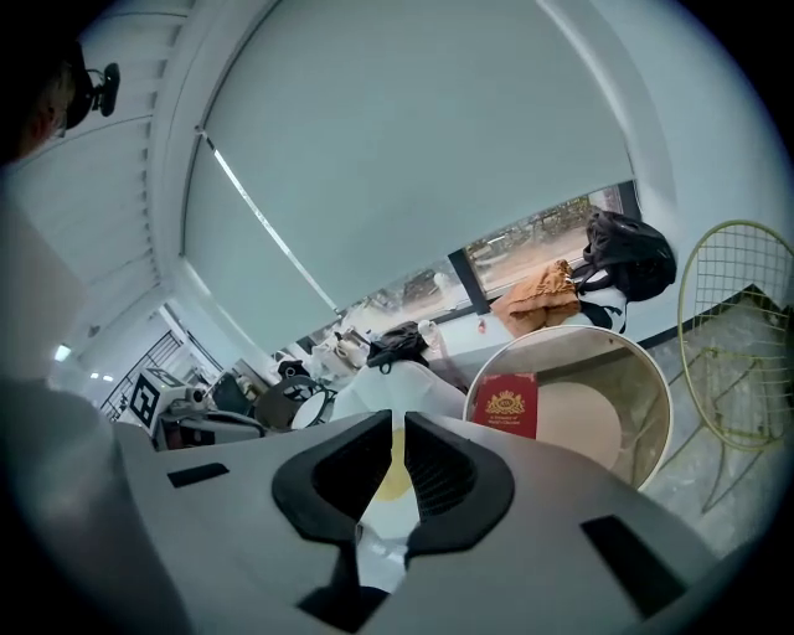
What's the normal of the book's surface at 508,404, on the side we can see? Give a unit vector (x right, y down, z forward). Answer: [-0.57, -0.73, -0.37]
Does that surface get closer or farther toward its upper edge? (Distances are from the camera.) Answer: Farther.
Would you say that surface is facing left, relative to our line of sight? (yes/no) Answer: Yes.
